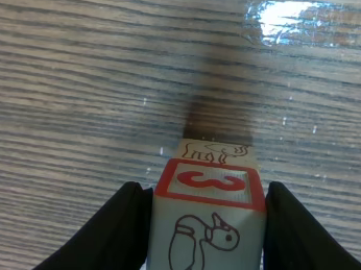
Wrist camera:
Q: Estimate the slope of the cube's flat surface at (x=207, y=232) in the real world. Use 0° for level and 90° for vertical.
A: 12°
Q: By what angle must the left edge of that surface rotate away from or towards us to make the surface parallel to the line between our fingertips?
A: turn it towards us by 3°
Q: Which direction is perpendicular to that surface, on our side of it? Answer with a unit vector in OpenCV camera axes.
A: x=-0.10, y=0.06, z=-0.99
